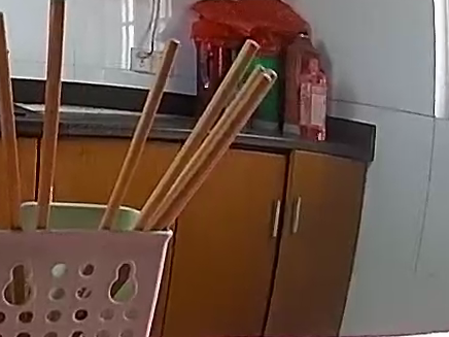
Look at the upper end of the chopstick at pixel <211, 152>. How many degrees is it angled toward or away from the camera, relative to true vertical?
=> 0 deg
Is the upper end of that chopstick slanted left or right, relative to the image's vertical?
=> Right
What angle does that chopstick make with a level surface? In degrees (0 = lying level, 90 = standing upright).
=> 60 deg
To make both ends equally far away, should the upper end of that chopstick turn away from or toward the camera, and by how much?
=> Turn it 3 deg away from the camera
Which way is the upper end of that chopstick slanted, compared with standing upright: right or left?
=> Right
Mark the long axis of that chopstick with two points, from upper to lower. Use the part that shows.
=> <268, 68> and <150, 236>
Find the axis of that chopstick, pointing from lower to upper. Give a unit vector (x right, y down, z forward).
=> x=0.61, y=-0.79, z=-0.06
